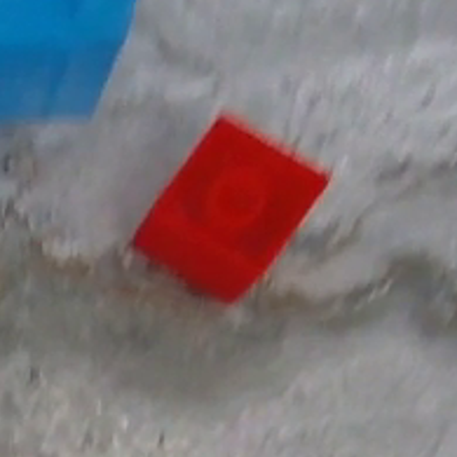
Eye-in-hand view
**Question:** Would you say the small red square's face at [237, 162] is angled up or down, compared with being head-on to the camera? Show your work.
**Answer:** Normal (right, down, forward): (0.19, -0.33, -0.92)
Result: up

